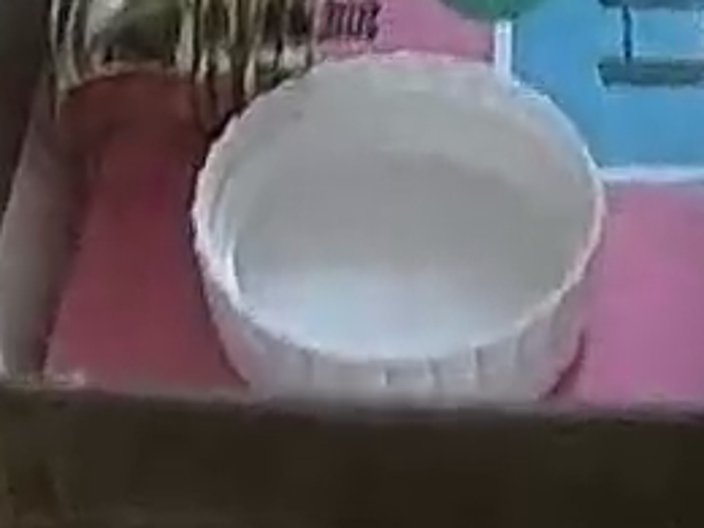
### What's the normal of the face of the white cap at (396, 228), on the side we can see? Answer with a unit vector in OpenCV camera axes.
(-0.07, -0.56, -0.82)

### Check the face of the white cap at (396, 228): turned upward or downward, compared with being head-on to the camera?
up

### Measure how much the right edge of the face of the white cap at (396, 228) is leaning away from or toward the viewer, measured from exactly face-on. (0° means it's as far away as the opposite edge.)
toward by 3°

